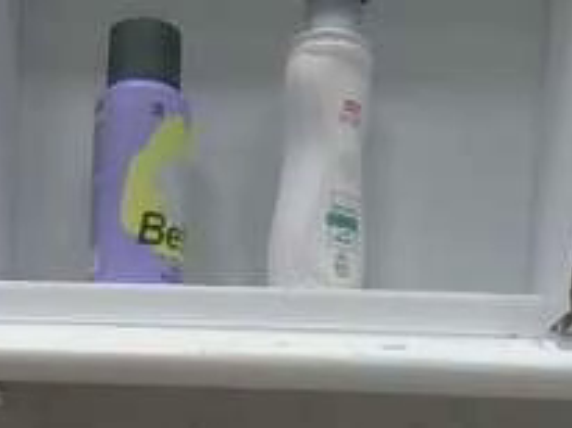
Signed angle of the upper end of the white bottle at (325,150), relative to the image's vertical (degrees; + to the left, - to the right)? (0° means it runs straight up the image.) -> -4
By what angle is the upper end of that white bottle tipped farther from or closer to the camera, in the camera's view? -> farther from the camera by 17°
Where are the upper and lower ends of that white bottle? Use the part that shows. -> (336,0) and (314,286)
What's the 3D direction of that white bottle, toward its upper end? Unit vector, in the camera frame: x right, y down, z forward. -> [0.06, -0.97, 0.23]
